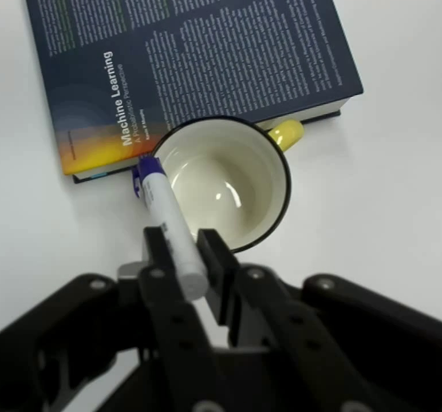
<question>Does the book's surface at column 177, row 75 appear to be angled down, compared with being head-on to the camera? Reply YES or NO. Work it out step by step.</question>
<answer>Normal (right, down, forward): [0.05, -0.11, -0.99]
Result: NO</answer>
